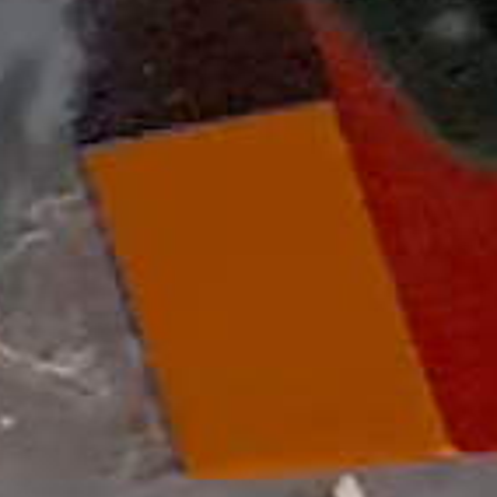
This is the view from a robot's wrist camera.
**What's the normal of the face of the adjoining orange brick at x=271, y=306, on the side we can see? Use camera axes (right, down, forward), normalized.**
[-0.33, 0.17, -0.93]

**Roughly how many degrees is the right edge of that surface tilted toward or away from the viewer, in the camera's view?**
19° toward the viewer

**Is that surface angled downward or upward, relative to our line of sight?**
downward

